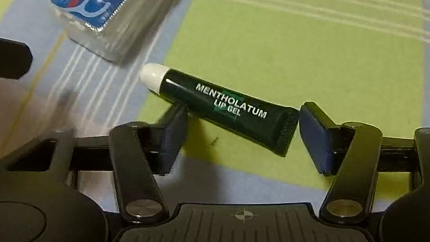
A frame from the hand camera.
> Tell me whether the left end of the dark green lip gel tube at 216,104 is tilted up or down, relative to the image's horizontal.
up
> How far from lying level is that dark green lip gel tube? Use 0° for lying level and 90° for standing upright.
1°
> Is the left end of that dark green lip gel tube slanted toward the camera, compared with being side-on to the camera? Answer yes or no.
no
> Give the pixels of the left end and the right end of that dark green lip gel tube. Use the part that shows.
140,70 and 293,135
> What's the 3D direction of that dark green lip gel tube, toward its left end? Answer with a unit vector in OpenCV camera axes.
[-0.89, -0.39, 0.24]
